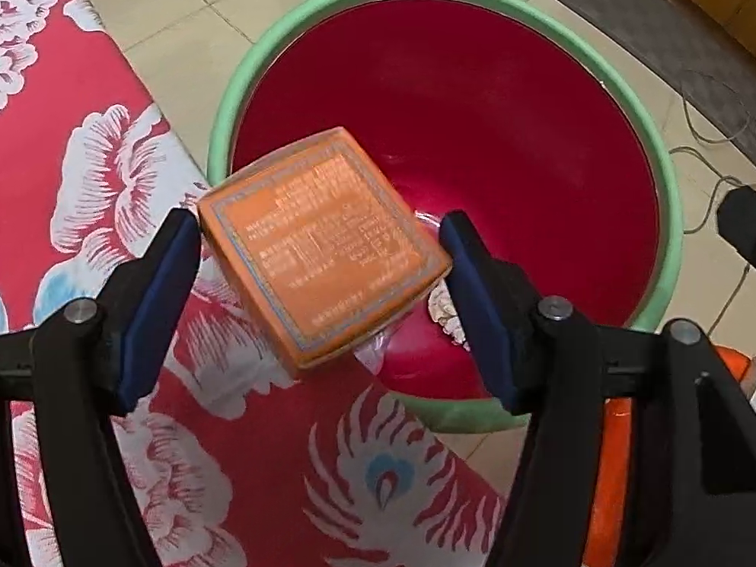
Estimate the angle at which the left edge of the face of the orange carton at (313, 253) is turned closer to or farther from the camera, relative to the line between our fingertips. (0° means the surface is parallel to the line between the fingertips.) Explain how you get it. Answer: Normal (right, down, forward): (0.14, -0.29, -0.95)
Line between the fingertips: (0.99, -0.02, 0.13)
Result: closer by 2 degrees
